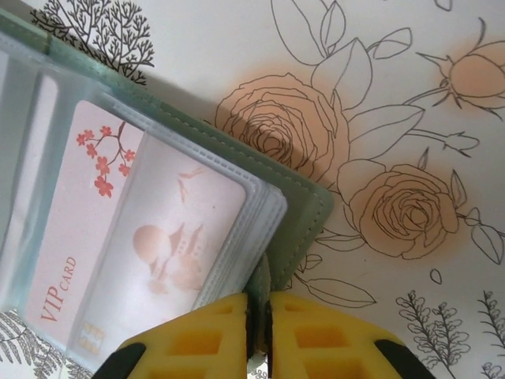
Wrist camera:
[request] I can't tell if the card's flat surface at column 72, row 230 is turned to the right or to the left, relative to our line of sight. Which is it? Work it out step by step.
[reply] Normal (right, down, forward): x=-0.27, y=0.21, z=-0.94
Result: To the left
